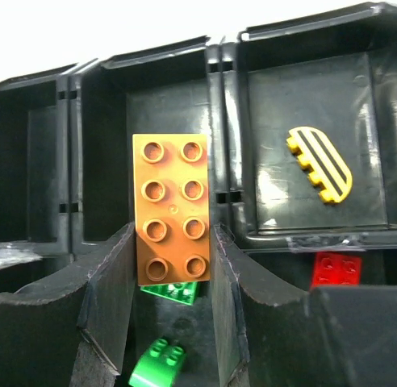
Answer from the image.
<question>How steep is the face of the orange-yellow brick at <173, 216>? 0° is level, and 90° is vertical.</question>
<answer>23°</answer>
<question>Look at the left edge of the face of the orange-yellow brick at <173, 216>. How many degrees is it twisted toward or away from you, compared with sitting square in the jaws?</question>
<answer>7° toward me</answer>
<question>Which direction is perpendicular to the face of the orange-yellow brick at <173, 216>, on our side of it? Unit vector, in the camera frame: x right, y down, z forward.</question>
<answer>x=0.15, y=0.01, z=-0.99</answer>
